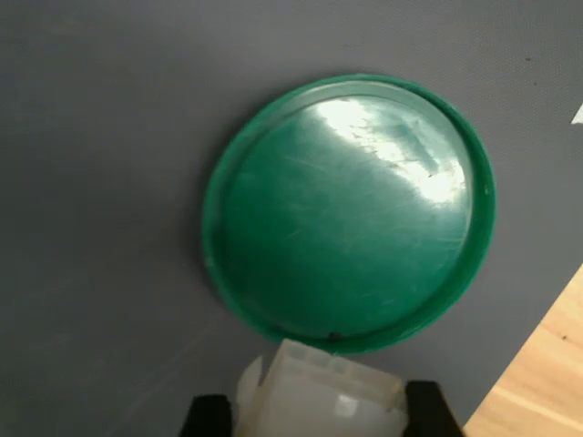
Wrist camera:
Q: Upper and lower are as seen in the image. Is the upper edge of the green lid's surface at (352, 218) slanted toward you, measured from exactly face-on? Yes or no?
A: yes
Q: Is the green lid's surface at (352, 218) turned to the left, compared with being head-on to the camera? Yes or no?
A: no
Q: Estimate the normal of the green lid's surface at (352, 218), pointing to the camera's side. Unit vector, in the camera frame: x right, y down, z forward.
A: [0.10, 0.30, -0.95]
